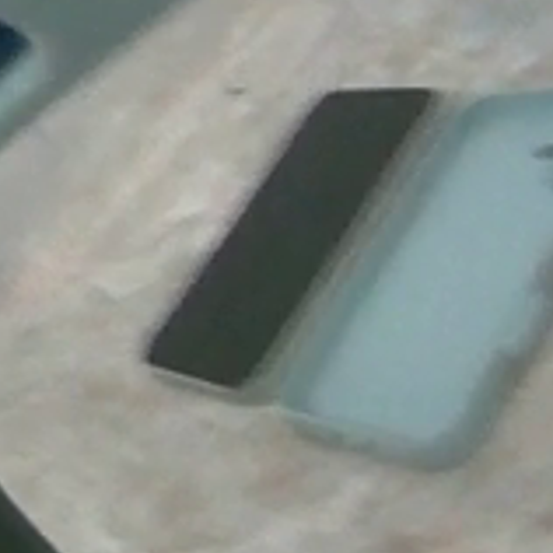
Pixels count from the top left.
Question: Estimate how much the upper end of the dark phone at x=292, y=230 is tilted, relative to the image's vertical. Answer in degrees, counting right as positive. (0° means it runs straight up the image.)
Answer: 33

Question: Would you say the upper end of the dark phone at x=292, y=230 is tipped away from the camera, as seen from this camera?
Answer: Yep.

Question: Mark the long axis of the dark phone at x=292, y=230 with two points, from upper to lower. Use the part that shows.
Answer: x=398, y=69 and x=186, y=392

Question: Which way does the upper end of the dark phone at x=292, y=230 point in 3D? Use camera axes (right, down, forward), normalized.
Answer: x=0.51, y=-0.77, z=0.38

